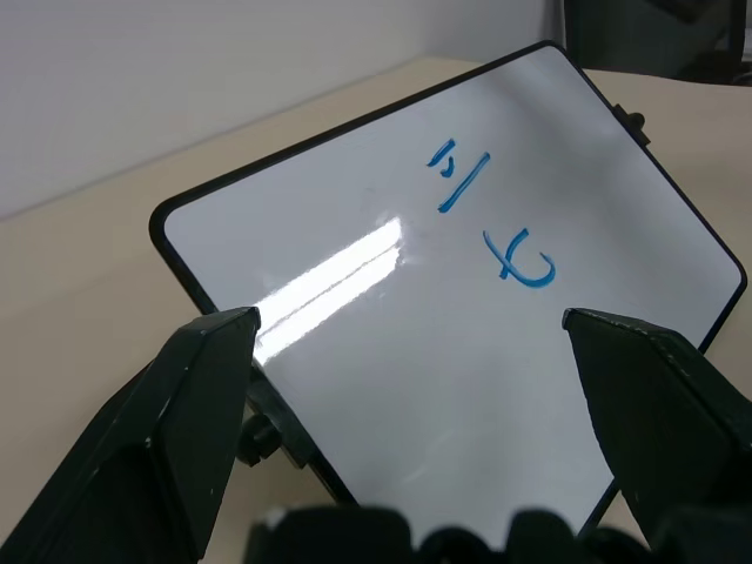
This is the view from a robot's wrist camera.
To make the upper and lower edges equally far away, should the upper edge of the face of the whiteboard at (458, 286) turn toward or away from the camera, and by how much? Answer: Turn it toward the camera by 24 degrees
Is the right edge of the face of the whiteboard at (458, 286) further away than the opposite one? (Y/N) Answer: Y
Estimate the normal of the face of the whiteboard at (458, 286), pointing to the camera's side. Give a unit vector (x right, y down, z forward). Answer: [0.37, -0.36, -0.86]
